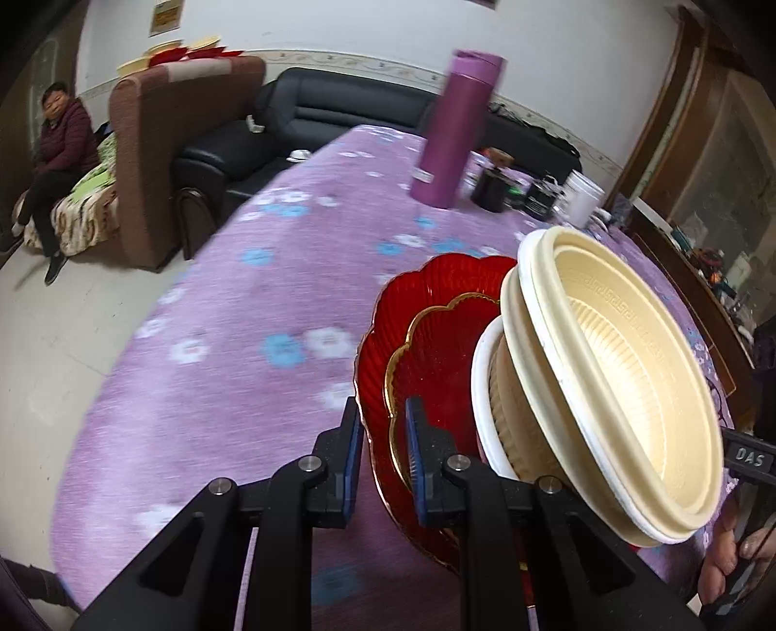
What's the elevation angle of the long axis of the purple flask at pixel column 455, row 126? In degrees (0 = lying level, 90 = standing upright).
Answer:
84 degrees
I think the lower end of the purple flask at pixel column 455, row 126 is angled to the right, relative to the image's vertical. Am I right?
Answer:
no
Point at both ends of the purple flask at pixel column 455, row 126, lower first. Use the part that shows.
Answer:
column 426, row 204 and column 484, row 51
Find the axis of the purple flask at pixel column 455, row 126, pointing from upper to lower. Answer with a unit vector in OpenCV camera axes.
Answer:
x=-0.27, y=0.73, z=0.62
